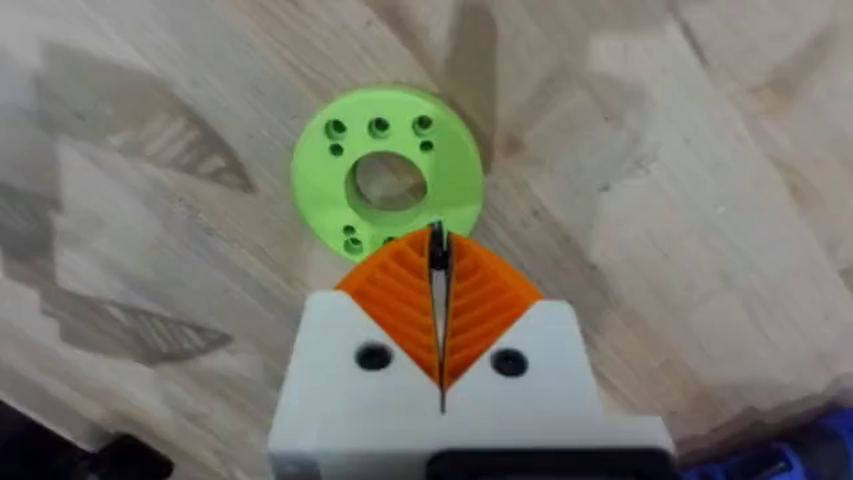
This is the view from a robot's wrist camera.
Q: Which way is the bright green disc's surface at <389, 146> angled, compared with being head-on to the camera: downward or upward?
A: downward
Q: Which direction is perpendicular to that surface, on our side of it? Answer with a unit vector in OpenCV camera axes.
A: x=-0.02, y=0.52, z=-0.85
